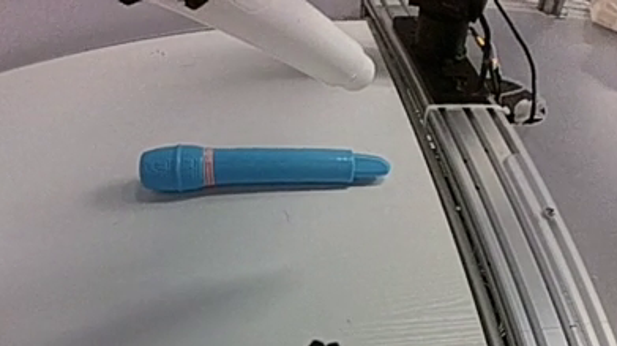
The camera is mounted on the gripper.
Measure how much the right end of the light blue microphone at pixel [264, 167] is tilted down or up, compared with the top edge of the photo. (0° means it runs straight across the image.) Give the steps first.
Ends: right [389, 170]; left [139, 171]
Result: 0°
